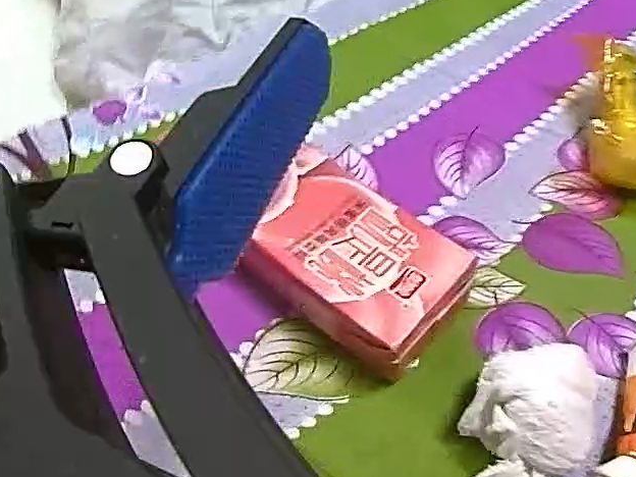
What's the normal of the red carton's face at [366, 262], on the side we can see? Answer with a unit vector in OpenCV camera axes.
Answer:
(-0.05, -0.54, -0.84)
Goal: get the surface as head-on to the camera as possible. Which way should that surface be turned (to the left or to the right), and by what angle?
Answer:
0°
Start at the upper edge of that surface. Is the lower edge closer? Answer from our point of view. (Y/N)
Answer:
Y
